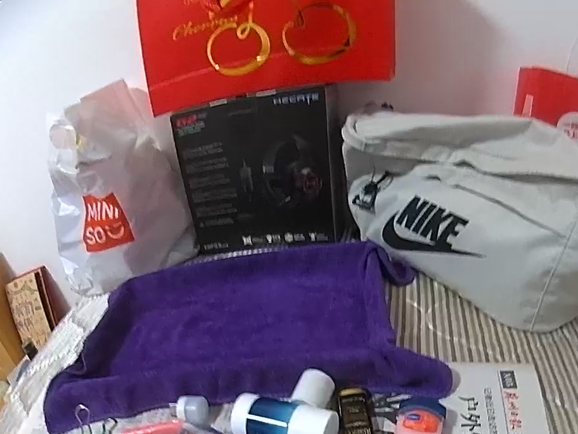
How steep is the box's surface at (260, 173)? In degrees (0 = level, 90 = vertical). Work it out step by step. Normal (right, down, forward): x=-0.23, y=0.38, z=-0.90
Up: x=-0.14, y=-0.93, z=-0.34
Result: 89 deg
